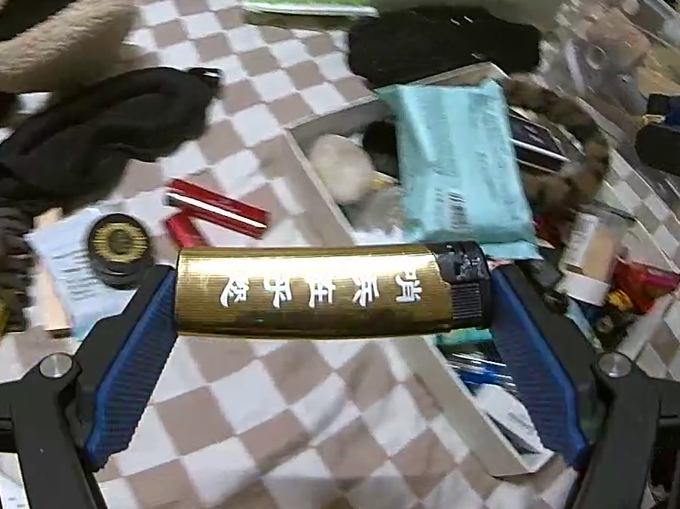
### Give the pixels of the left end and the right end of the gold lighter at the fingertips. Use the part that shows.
(172, 294) and (489, 285)

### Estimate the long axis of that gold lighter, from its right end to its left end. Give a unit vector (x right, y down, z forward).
[-1.00, 0.03, -0.04]

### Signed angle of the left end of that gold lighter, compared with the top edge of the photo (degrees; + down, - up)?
2

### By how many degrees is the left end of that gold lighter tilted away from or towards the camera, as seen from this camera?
1° towards

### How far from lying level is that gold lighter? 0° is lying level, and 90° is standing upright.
13°

